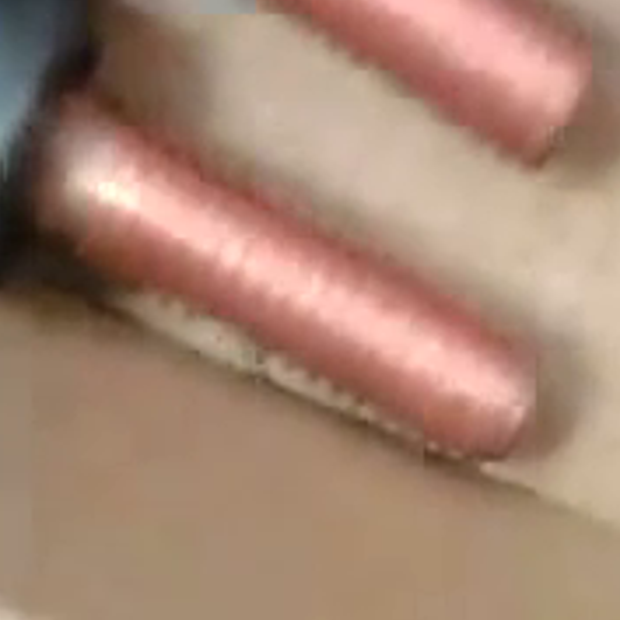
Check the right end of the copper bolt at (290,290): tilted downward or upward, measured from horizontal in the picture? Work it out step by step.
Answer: Ends: right (532,419); left (32,151)
Result: Downward.
